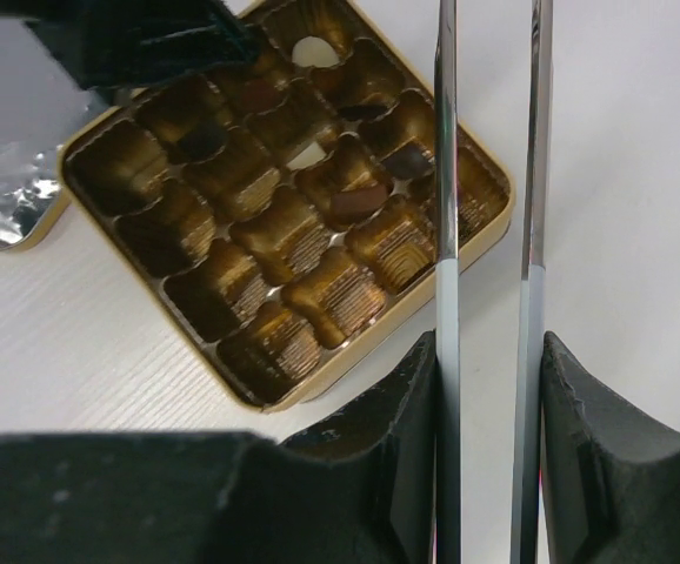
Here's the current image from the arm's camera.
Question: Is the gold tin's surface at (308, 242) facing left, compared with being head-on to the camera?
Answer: yep

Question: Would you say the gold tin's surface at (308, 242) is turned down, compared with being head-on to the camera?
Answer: nope

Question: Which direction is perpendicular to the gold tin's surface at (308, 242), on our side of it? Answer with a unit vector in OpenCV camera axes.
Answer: (-0.13, -0.19, -0.97)

